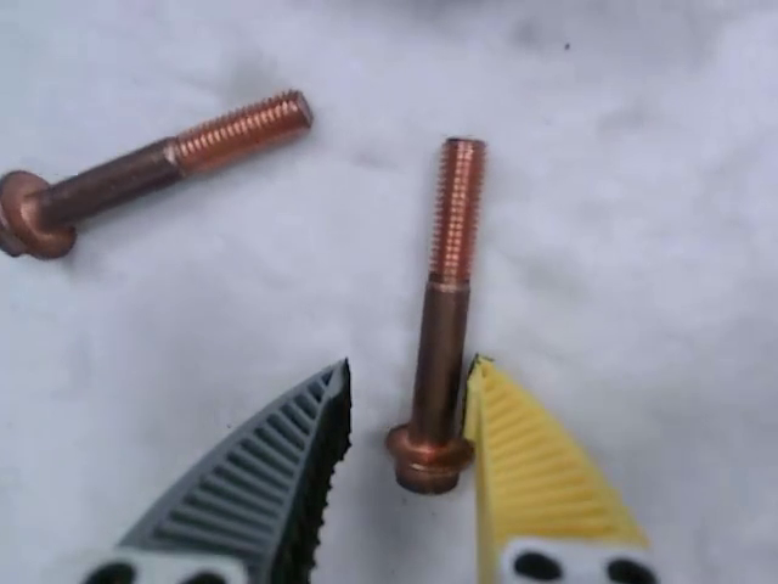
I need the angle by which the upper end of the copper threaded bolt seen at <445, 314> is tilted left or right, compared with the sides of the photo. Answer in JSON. {"direction": "right", "degrees": 6}
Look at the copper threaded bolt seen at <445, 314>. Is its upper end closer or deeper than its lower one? closer
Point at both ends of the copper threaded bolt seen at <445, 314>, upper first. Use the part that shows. <465, 139> and <425, 494>
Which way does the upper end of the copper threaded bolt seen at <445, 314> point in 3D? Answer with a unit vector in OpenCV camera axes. x=0.09, y=-0.98, z=-0.19
